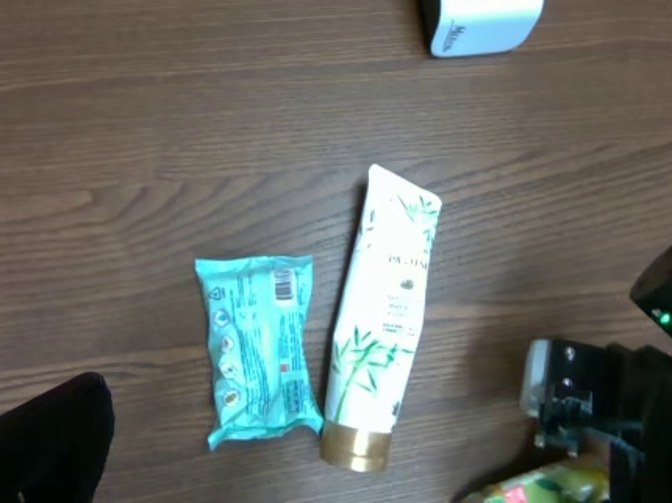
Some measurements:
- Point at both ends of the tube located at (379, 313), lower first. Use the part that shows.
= (350, 469) and (406, 171)
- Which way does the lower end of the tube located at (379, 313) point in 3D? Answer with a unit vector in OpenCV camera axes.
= (-0.20, 0.96, -0.18)
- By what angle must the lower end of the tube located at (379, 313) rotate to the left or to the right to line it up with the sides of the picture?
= turn it to the right by 11°
